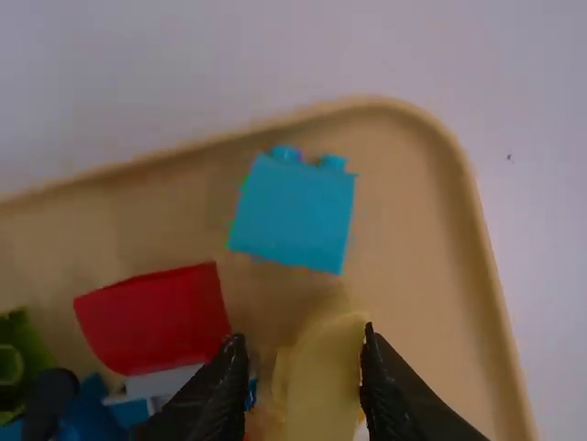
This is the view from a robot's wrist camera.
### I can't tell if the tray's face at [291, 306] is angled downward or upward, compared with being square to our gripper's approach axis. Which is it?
up

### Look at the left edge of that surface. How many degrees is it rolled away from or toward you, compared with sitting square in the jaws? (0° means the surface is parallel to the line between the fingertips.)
away by 1 deg

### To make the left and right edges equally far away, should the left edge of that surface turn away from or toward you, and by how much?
turn it toward me by 3 deg

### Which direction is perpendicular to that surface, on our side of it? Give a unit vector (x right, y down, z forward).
[-0.04, 0.03, -1.00]

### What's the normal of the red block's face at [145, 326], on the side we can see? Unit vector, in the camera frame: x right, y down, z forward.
[-0.02, 0.12, -0.99]

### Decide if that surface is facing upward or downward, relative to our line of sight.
down

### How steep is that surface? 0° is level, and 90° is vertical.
7 deg

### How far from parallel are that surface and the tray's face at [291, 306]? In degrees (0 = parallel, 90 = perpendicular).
6 deg

